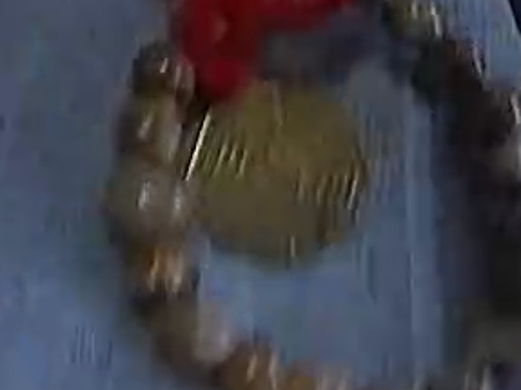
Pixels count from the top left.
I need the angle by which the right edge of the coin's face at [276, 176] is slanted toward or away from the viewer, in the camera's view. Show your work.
Normal (right, down, forward): [0.24, -0.18, -0.95]
Result: 15 deg away
